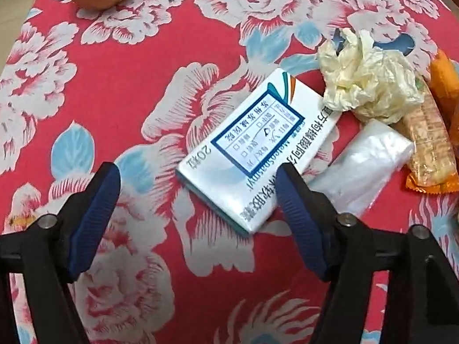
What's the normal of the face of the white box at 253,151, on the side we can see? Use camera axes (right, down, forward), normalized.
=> [0.08, -0.33, -0.94]
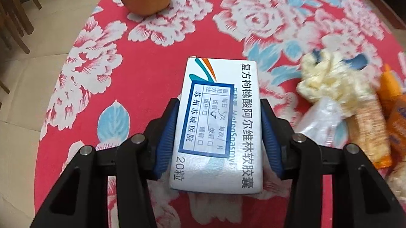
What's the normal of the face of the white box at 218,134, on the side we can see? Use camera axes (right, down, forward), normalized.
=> [-0.01, -0.38, -0.92]
